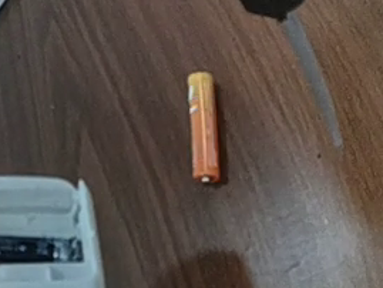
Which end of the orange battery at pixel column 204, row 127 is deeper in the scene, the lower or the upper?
the upper end

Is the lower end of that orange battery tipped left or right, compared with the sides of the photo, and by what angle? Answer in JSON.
{"direction": "right", "degrees": 4}

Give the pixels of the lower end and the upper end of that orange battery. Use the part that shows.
column 207, row 183 and column 199, row 71

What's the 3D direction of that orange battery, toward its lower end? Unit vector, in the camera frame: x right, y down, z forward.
[0.03, 0.93, -0.37]

